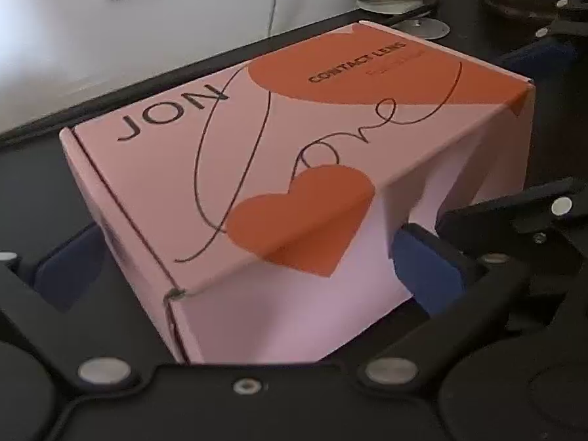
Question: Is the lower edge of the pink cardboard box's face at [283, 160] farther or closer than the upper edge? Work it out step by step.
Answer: Normal (right, down, forward): [-0.07, -0.74, -0.67]
Result: Closer

